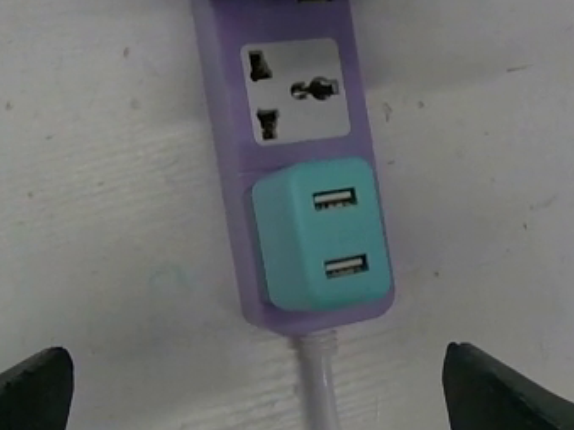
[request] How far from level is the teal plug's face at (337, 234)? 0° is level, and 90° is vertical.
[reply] 3°.
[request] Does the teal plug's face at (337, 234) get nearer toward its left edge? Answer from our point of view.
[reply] Yes.
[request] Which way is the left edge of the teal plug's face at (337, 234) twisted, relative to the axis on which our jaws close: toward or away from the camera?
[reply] Toward.
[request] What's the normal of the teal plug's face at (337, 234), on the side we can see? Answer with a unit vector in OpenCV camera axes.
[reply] (0.28, -0.10, -0.95)
